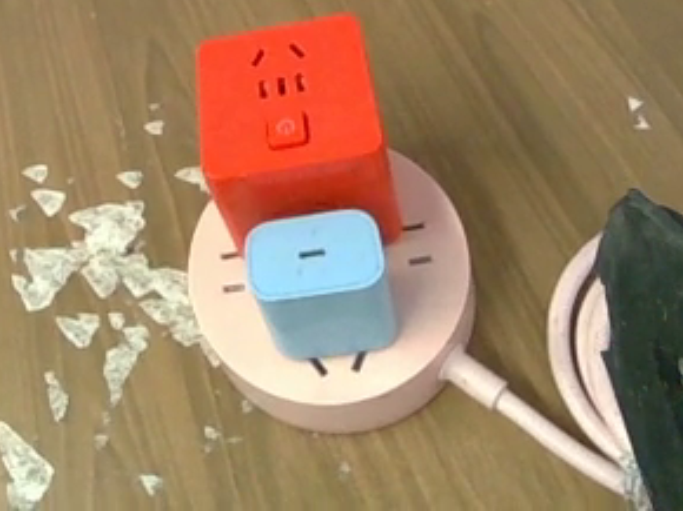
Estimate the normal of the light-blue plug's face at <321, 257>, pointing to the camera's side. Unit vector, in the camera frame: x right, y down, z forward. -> (-0.13, -0.45, -0.88)
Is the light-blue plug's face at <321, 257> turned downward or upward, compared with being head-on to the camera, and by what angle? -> 27° up.
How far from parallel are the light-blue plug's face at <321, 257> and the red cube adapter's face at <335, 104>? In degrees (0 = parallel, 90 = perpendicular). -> 2°.
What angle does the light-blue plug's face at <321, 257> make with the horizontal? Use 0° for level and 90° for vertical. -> 2°.
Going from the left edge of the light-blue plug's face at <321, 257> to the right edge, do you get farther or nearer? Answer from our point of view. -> Nearer.
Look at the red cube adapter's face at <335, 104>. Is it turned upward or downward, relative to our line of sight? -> Up.
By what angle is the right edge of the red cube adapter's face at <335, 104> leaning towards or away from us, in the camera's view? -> 11° towards.
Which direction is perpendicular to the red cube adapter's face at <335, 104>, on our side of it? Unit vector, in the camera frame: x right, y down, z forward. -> (-0.15, -0.42, -0.90)
